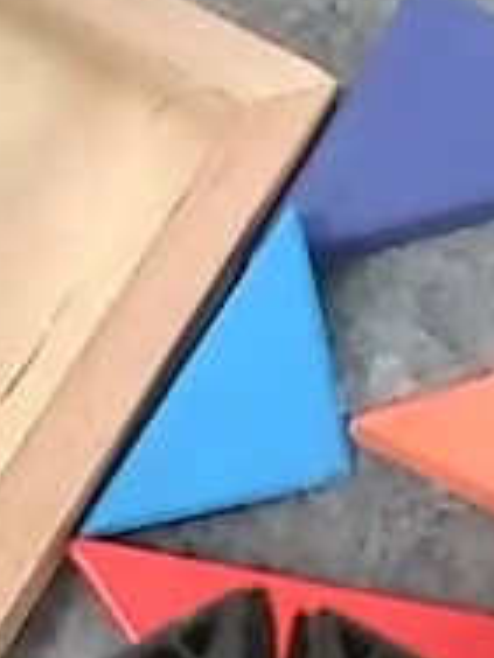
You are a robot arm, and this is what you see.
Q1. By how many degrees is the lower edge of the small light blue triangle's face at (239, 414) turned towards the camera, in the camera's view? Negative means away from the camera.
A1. 5

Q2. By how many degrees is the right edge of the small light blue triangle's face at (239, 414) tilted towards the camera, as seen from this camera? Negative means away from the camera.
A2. -1

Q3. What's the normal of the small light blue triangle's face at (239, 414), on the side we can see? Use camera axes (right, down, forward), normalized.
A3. x=0.02, y=-0.14, z=-0.99

